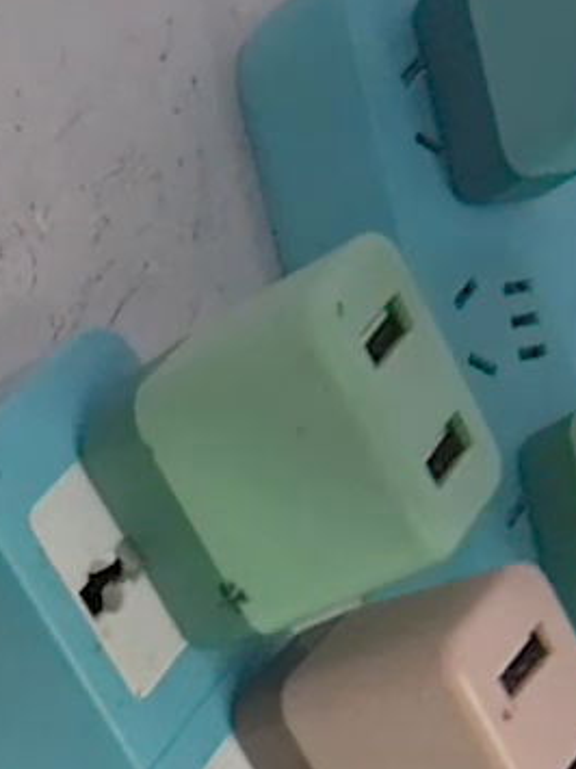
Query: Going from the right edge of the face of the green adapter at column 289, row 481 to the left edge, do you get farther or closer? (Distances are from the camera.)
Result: Farther.
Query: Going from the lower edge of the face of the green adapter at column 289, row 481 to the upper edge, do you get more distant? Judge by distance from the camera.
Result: No.
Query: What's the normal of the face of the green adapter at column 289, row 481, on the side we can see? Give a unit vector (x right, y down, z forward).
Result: [-0.40, 0.41, -0.82]
